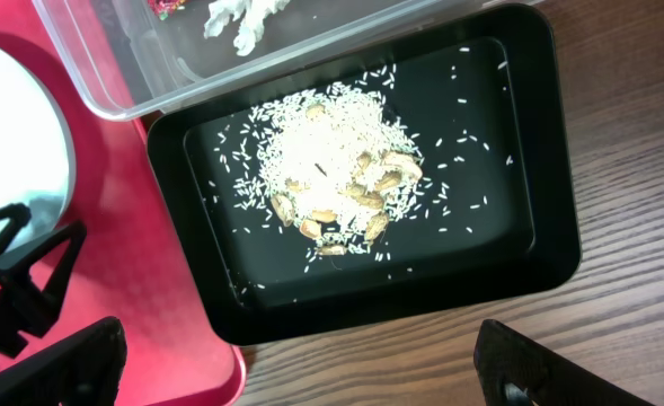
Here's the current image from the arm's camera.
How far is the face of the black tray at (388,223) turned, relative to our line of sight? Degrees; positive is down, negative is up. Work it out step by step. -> Normal (right, down, forward): x=-0.04, y=0.24, z=-0.97
Result: 17
